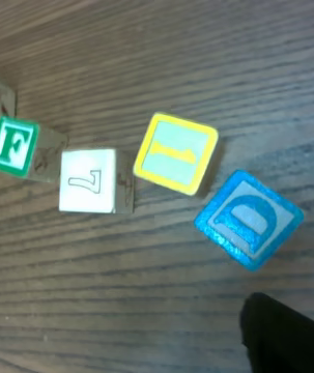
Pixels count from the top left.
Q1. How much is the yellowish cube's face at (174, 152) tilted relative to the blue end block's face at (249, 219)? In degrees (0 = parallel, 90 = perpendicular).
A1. 3°

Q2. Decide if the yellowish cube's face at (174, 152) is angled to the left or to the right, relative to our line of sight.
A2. Left

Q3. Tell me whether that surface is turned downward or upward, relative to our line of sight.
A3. Up

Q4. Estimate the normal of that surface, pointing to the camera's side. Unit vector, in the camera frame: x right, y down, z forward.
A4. (-0.27, -0.08, -0.96)

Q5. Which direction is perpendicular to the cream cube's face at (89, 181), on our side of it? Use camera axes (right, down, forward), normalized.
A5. (-0.25, -0.08, -0.96)

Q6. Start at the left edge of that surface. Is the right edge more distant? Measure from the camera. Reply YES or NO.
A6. NO

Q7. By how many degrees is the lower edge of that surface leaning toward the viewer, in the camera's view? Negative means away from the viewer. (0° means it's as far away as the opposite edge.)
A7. 6

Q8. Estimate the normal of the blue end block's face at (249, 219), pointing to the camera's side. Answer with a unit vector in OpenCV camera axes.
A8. (-0.23, -0.07, -0.97)

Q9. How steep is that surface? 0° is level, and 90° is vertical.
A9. 2°

